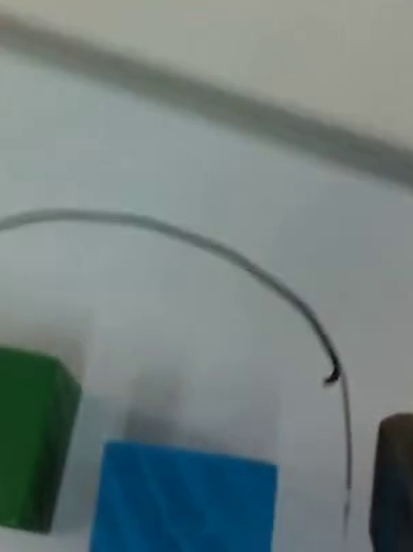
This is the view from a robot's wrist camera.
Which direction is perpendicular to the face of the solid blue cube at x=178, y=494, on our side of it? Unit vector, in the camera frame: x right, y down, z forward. (0.02, -0.33, -0.94)
